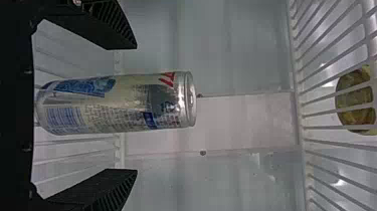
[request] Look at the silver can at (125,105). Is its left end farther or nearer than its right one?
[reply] farther
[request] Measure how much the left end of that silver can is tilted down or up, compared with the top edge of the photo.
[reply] 4° down
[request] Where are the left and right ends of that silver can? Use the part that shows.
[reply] (35,110) and (195,100)
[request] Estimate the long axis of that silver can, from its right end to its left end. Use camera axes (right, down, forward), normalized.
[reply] [-0.99, 0.06, 0.14]
